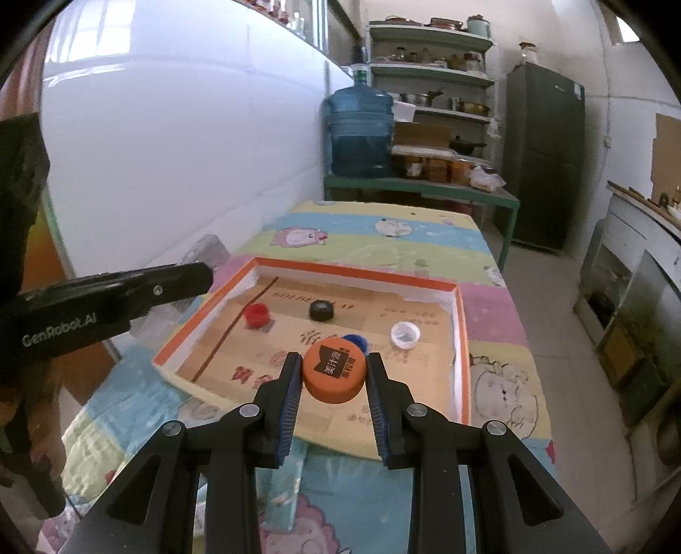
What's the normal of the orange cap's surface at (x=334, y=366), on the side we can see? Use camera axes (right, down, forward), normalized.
x=0.03, y=-0.73, z=-0.68
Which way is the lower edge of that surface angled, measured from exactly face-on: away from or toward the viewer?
toward
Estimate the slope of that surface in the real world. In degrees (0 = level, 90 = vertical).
11°
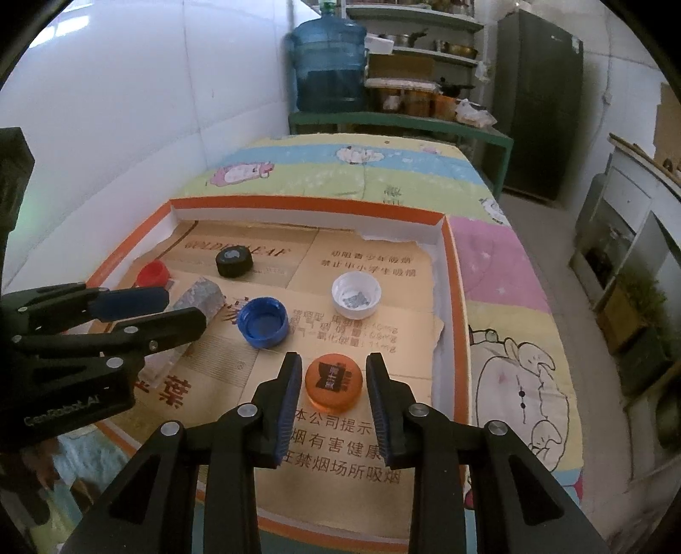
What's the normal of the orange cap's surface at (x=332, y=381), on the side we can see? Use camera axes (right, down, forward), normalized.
x=-0.03, y=-0.66, z=-0.75
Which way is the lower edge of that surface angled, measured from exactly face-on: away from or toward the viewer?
toward
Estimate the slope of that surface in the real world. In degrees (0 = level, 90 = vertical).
6°
